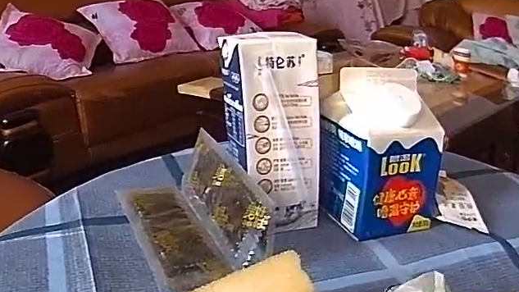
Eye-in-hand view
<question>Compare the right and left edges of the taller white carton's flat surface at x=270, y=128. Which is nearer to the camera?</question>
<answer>left</answer>
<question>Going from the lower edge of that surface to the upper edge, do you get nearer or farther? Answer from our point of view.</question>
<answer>nearer</answer>
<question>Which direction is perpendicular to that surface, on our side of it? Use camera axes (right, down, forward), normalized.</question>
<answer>[0.34, 0.29, -0.90]</answer>
